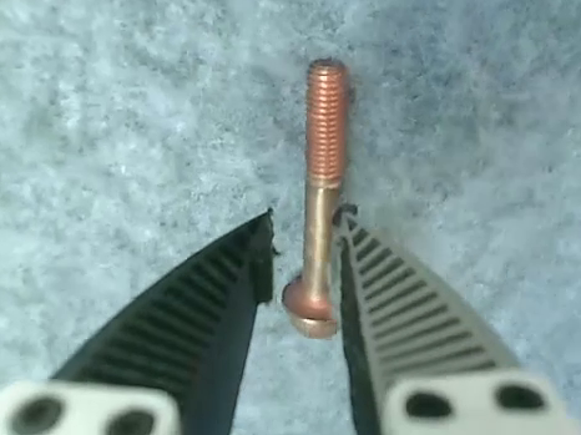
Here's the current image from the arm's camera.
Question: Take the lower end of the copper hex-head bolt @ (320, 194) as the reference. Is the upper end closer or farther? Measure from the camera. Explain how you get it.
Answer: Ends: upper (334, 59); lower (305, 336)
Axis, lower to upper (right, down, forward): (0.07, -0.85, -0.52)
Result: Closer.

